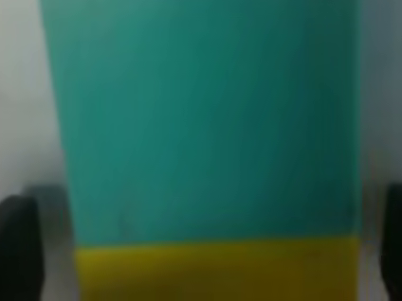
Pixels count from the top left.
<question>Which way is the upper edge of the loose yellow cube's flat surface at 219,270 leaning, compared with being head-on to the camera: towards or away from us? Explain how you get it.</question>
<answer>Normal (right, down, forward): [0.02, 0.39, -0.92]
Result: Towards us.</answer>
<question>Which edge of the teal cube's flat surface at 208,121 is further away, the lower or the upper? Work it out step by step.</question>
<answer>Normal (right, down, forward): [0.02, 0.40, -0.92]
Result: The lower edge.</answer>
